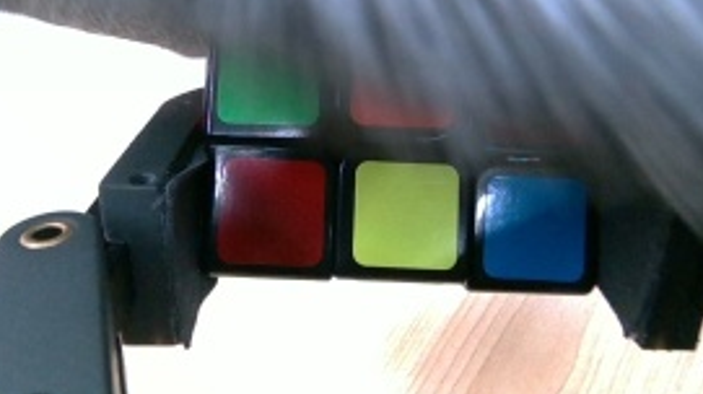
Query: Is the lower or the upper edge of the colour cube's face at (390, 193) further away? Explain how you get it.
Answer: Normal (right, down, forward): x=-0.02, y=0.20, z=-0.98
Result: the lower edge
